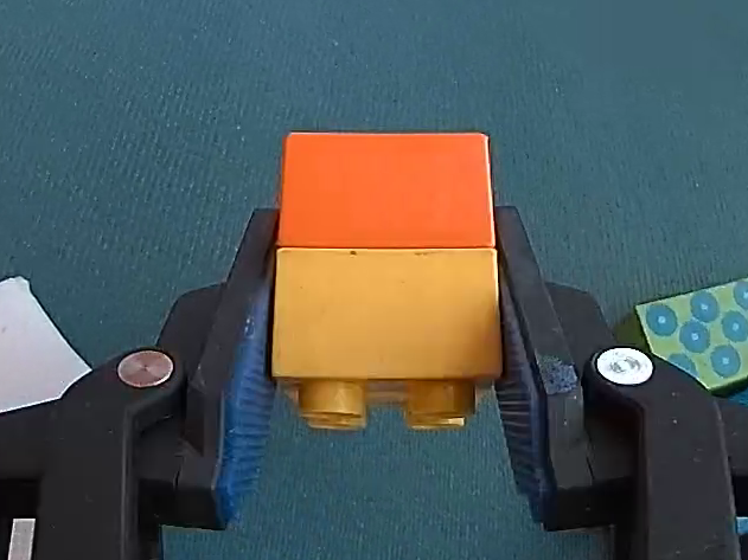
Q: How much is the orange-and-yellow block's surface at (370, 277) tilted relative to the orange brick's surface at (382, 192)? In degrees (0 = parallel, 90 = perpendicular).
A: 3 deg
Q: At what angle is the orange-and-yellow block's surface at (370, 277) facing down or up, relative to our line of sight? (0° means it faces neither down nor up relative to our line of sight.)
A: up by 18 deg
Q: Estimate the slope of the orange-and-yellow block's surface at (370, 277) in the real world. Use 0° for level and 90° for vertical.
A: 12 deg
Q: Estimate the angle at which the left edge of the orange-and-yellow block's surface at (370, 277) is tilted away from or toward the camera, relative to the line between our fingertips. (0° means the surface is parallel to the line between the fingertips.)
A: 0 deg
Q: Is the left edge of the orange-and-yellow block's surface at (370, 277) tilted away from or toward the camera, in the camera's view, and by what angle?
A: 0 deg
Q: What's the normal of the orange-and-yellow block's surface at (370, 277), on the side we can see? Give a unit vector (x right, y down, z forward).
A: [0.00, -0.30, -0.95]
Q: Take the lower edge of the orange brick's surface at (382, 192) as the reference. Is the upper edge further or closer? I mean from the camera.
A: further
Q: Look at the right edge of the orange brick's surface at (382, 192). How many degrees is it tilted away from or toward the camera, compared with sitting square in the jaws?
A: 0 deg
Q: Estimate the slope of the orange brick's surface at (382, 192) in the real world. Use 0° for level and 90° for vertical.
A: 11 deg
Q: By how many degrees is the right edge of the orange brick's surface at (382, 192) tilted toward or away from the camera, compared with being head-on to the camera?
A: 0 deg
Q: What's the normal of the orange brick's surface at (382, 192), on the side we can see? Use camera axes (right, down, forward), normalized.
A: [-0.01, -0.34, -0.94]
